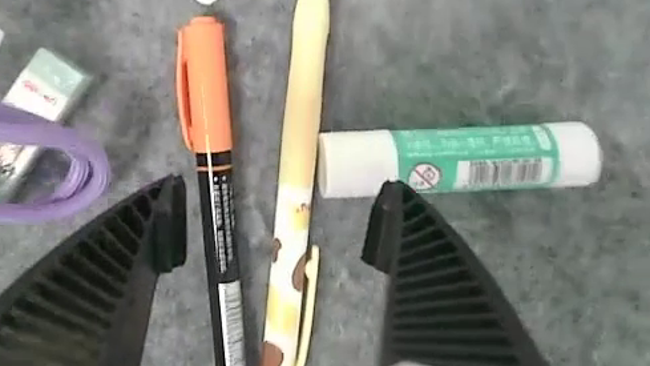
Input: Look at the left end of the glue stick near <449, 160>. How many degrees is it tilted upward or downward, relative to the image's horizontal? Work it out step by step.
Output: Ends: left <316, 164>; right <602, 155>
Result: 2° downward
